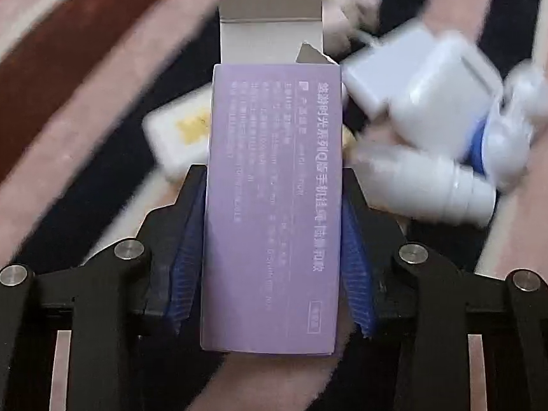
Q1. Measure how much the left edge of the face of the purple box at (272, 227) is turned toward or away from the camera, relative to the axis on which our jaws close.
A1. 3° away from the camera

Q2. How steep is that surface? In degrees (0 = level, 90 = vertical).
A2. 20°

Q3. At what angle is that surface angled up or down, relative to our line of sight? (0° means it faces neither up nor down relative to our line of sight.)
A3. 7° down

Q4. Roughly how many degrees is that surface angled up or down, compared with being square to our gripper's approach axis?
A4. 29° up

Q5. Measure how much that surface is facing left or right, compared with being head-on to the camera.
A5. 2° left

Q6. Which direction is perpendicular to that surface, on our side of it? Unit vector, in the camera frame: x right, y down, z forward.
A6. (-0.03, 0.07, -1.00)

